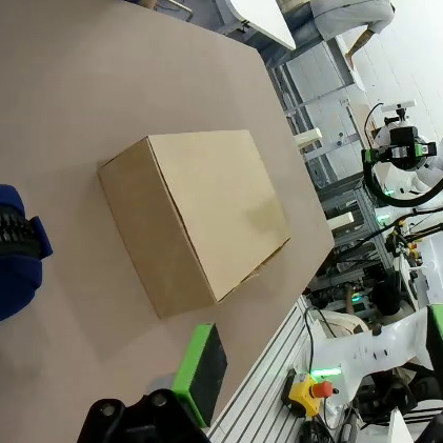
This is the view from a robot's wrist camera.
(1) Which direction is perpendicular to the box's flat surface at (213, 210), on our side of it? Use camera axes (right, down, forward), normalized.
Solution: (0.79, -0.31, -0.53)
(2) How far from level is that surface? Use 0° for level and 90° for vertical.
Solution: 1 deg
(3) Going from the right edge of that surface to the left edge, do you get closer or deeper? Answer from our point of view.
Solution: closer
